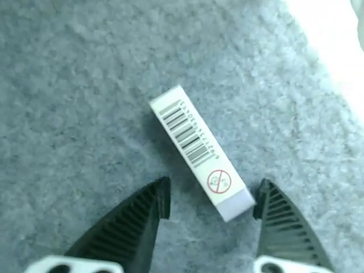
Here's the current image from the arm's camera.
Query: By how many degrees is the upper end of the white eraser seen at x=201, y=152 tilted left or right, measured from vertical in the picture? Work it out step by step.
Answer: Ends: upper x=164, y=92; lower x=240, y=214
Result: Left by 32°
